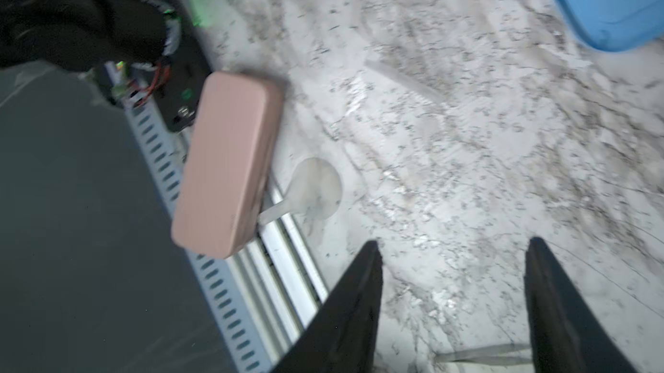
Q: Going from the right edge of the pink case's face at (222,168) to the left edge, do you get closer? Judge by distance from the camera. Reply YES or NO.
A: NO
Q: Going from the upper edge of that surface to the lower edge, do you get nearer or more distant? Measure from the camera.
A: more distant
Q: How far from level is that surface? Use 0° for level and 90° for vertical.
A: 4°
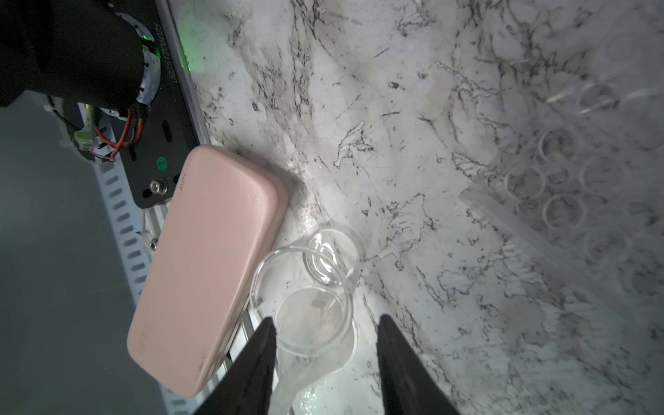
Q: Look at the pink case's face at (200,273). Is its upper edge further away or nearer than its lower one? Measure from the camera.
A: nearer
